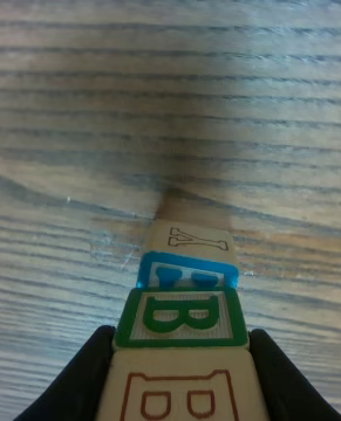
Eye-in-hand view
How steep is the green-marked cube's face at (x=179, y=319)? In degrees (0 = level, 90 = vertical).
84 deg.
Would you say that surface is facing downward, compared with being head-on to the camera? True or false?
False.
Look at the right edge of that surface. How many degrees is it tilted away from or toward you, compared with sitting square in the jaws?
Away by 1 deg.
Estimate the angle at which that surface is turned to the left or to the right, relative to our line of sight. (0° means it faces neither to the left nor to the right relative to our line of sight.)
Right by 1 deg.
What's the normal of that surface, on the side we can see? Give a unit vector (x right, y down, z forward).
x=0.00, y=-0.92, z=-0.39
